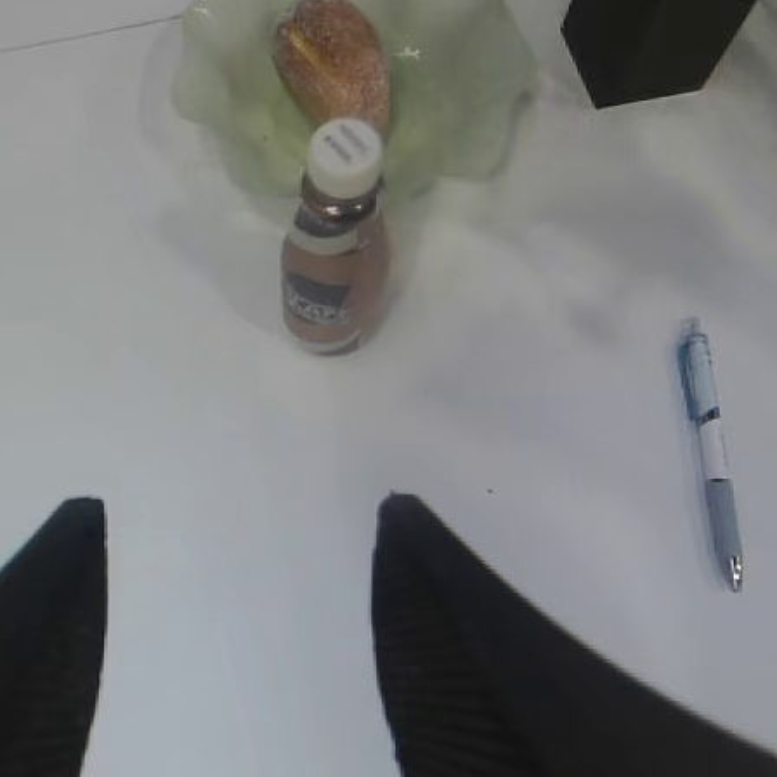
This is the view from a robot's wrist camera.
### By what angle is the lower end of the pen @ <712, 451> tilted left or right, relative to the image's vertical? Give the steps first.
Ends: lower <736, 590>; upper <689, 320>
Result: 10° right

